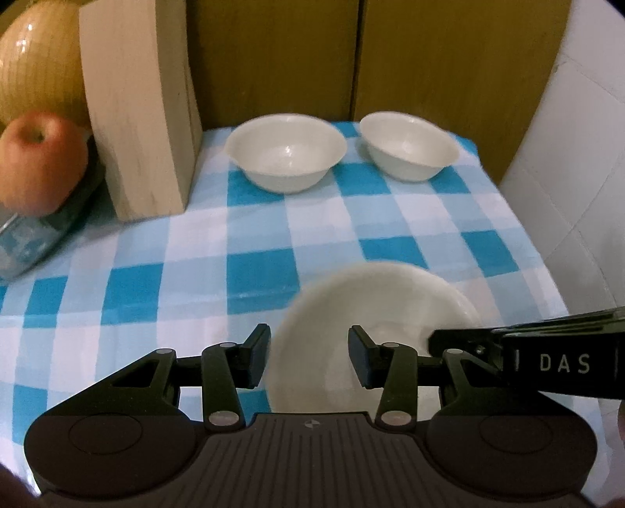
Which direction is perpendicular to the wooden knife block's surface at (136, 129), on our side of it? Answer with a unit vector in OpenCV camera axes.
x=0.21, y=0.63, z=-0.75

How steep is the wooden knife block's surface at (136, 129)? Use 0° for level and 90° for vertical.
77 degrees

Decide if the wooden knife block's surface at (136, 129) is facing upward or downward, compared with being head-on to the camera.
downward

